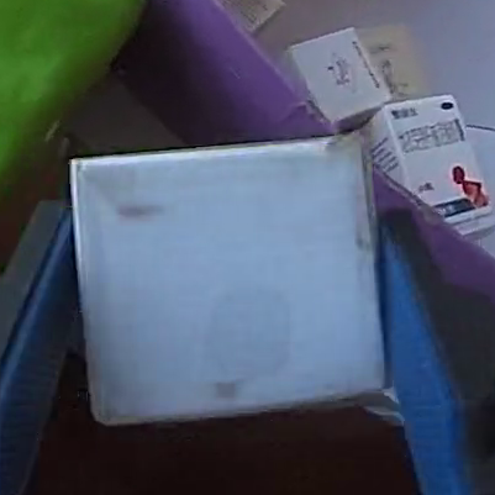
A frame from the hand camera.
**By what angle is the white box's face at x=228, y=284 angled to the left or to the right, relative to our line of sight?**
right by 7°

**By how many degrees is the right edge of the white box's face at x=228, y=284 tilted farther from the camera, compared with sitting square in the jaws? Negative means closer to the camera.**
6

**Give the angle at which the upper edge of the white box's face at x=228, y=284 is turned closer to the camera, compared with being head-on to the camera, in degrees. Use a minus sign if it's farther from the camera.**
-2

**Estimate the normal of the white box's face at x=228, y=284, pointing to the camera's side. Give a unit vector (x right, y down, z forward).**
x=0.15, y=-0.08, z=-0.99

